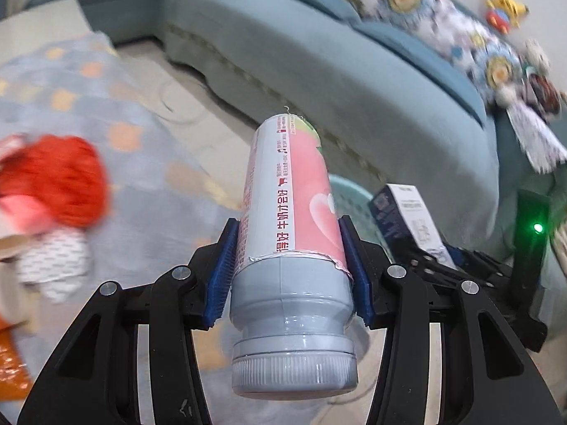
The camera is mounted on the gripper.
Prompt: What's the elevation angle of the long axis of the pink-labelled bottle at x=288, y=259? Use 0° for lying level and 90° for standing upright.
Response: 6 degrees

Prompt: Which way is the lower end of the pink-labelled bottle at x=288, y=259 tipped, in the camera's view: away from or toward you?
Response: Toward

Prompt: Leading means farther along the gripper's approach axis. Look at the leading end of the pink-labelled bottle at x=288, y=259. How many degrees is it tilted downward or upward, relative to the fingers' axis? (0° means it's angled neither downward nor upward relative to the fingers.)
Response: Up by 23 degrees

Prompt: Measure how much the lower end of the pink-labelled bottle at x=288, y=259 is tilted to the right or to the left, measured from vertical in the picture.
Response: Right by 2 degrees

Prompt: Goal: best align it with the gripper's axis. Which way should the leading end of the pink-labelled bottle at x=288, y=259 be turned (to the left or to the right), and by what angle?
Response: Turn it right by 1 degree

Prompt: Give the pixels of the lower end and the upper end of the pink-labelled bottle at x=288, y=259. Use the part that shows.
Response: x=292, y=399 and x=284, y=114

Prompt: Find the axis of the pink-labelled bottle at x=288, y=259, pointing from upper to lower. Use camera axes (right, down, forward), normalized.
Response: [0.01, 0.76, -0.65]

